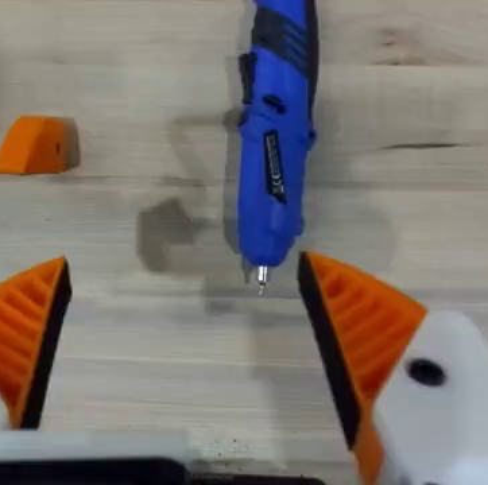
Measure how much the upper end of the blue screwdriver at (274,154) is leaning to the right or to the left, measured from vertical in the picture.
5 degrees to the right.
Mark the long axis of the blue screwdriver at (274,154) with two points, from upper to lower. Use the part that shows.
(288,0) and (261,294)
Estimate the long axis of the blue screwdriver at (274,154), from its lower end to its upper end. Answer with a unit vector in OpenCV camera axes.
(0.08, -0.99, -0.12)
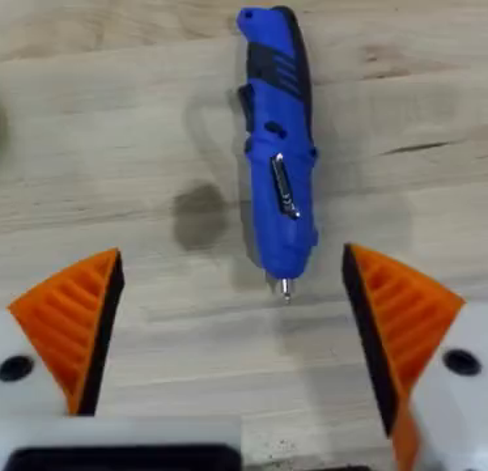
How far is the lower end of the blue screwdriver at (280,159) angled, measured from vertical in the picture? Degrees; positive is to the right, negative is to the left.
3
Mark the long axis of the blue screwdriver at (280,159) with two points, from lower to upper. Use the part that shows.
(288,301) and (271,5)
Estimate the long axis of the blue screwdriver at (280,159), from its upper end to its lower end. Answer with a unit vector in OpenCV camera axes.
(0.06, 0.99, 0.11)
